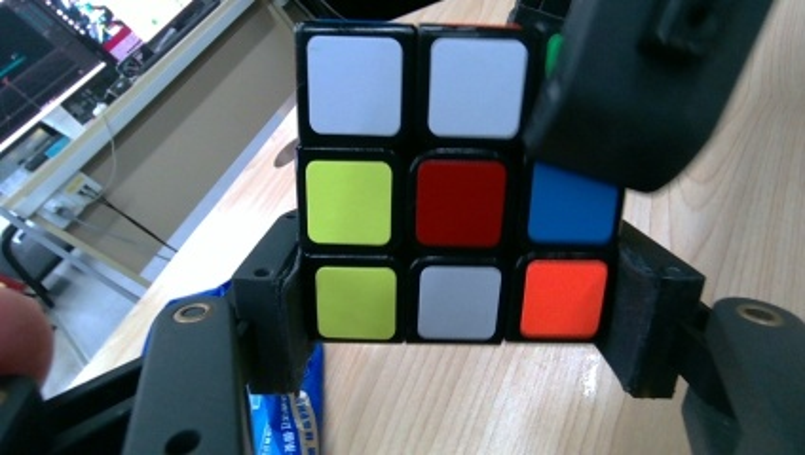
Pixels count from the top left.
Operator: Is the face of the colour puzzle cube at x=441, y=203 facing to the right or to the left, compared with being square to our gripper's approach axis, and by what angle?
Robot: 3 deg to the left
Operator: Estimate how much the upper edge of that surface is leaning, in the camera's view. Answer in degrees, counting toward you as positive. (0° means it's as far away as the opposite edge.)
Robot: 13
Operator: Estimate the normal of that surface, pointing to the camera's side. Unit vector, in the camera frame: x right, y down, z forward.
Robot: [-0.05, 0.28, -0.96]
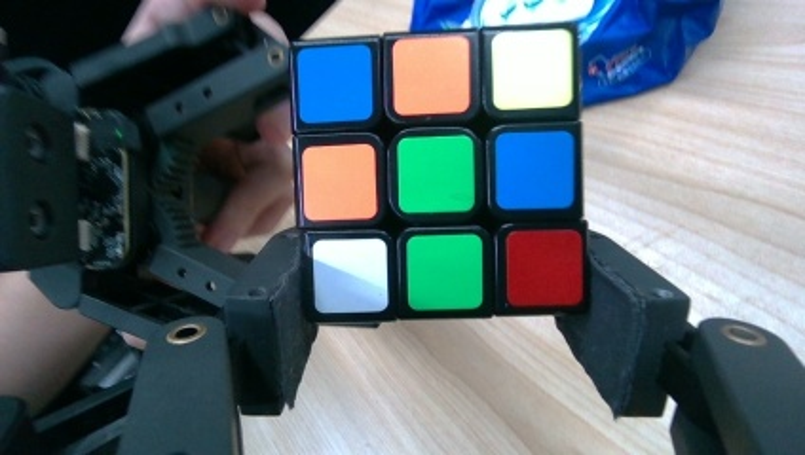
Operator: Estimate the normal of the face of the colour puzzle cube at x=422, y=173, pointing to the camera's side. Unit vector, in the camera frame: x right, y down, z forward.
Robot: [-0.06, 0.07, -1.00]
